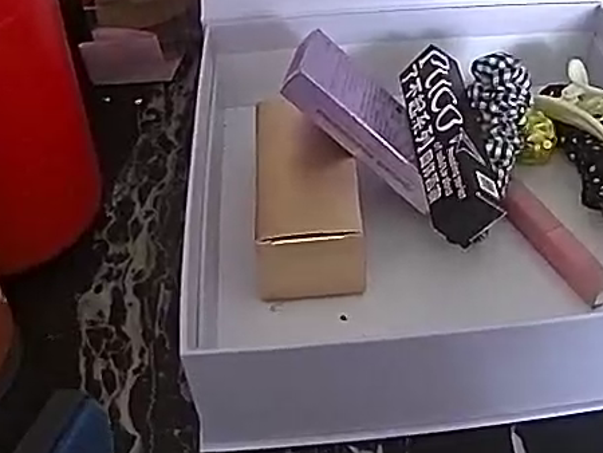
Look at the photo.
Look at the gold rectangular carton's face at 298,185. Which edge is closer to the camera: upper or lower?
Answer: Lower
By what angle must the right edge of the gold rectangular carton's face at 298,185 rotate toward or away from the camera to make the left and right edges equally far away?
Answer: Turn it 5 deg away from the camera
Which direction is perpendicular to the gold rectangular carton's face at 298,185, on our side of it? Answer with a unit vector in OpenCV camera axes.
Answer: [-0.06, -0.73, -0.68]
